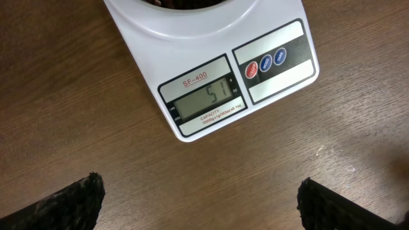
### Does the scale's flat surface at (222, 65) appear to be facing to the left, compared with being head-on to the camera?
no

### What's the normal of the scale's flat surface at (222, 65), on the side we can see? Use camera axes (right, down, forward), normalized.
[0.14, 0.28, -0.95]

